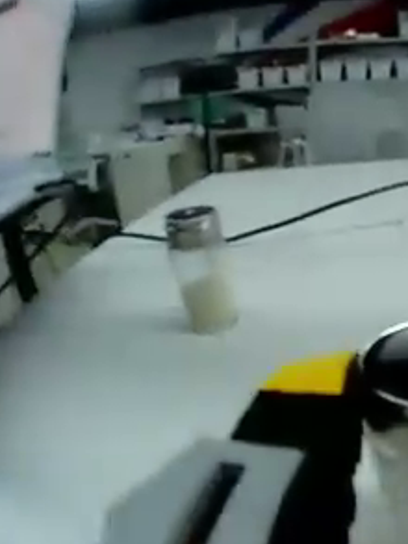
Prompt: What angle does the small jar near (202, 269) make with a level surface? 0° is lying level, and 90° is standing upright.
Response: 89 deg

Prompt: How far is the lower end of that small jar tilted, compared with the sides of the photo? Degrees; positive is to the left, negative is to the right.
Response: -13

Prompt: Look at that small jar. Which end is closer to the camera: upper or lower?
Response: Upper

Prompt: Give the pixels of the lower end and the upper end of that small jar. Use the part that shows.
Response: (218, 331) and (189, 207)

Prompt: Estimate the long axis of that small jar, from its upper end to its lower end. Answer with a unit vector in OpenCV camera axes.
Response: (0.20, 0.91, 0.35)

